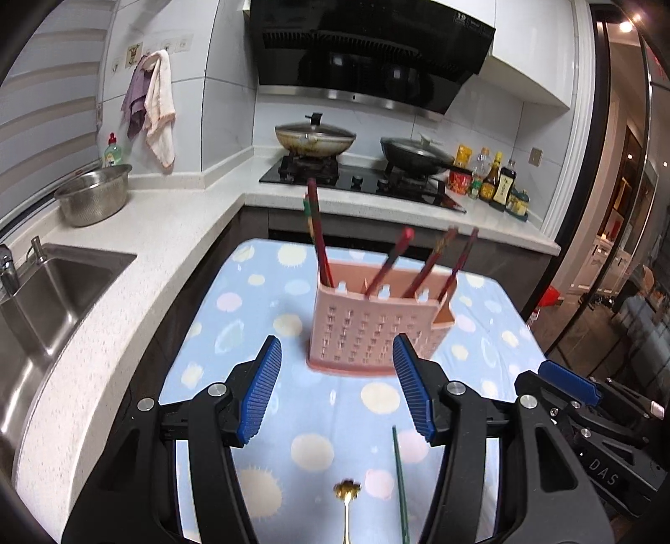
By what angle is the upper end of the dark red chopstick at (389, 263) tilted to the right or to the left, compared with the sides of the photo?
35° to the right
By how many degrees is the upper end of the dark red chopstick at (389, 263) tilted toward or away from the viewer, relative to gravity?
16° toward the viewer
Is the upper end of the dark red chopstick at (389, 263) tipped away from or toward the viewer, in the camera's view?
Toward the viewer
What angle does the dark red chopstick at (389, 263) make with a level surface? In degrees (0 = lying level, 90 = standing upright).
70°
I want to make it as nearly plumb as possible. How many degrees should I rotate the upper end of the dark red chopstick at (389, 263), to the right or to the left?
Turn it 12° to the left
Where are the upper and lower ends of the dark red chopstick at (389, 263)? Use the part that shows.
(412, 229) and (365, 297)
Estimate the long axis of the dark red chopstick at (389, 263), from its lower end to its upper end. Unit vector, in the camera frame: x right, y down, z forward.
(0.25, -0.56, -0.79)
